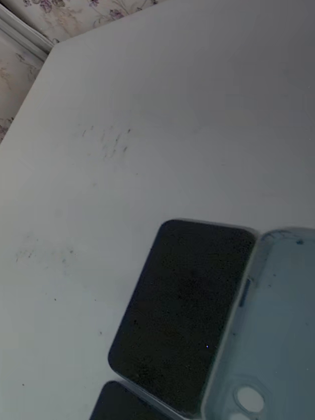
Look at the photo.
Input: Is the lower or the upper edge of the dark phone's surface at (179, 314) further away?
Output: the upper edge
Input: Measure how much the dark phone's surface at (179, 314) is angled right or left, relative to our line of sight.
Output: left by 32 degrees
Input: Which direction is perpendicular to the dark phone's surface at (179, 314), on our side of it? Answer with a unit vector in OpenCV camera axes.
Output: [-0.52, -0.48, -0.70]
